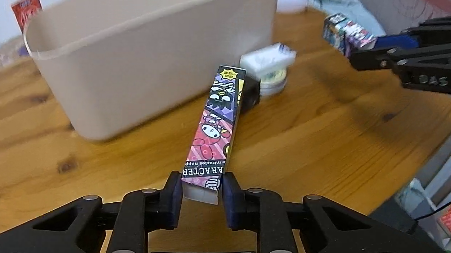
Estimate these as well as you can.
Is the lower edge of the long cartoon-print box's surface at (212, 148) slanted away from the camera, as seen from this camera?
no
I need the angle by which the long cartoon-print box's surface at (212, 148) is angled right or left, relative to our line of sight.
1 degree right
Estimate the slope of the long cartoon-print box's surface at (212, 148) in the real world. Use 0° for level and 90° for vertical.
5 degrees
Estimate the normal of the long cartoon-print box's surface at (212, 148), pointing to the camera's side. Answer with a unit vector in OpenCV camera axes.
x=0.05, y=-0.68, z=-0.73
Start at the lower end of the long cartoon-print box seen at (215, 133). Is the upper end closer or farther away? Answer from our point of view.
farther away
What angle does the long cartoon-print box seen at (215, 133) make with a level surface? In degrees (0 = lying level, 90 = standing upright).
1 degree
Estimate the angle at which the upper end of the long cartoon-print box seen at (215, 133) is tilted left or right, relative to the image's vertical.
15 degrees right
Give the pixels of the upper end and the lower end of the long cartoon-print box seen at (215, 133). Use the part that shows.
(232, 66) and (197, 200)
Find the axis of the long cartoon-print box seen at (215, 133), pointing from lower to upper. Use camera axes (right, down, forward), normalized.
x=0.17, y=-0.72, z=0.67
